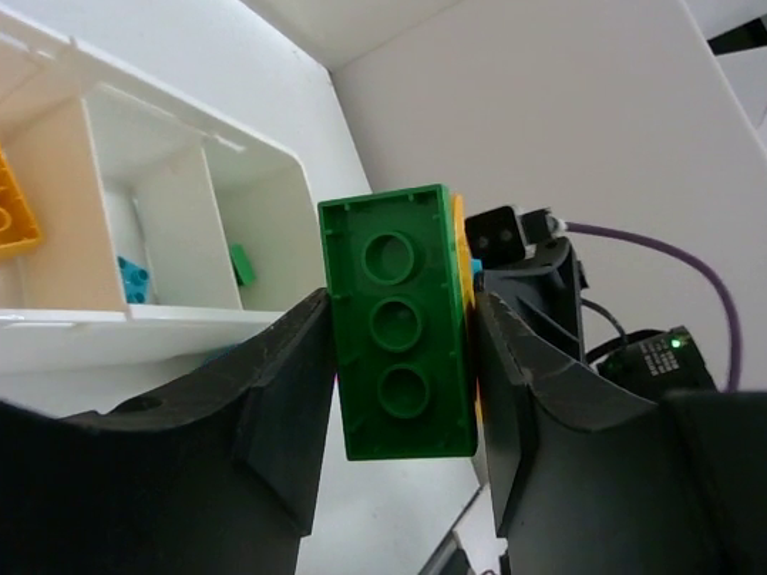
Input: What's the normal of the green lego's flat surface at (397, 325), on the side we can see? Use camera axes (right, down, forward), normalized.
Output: (-0.26, 0.00, -0.97)
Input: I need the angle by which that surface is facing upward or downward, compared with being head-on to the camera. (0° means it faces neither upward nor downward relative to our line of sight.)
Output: downward by 4°
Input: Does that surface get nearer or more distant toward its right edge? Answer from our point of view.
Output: nearer
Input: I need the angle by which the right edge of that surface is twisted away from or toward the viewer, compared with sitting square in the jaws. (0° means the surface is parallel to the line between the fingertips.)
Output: toward the viewer by 9°
